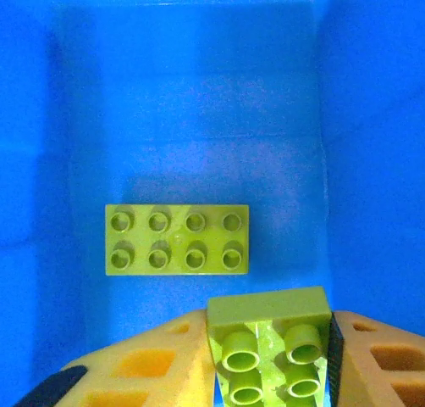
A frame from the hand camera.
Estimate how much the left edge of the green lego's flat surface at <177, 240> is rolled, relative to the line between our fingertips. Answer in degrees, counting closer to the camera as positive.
5
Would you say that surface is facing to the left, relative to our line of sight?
yep
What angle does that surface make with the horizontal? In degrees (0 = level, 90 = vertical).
4°
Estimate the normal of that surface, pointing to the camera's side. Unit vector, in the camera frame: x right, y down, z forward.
x=-0.08, y=-0.07, z=-0.99
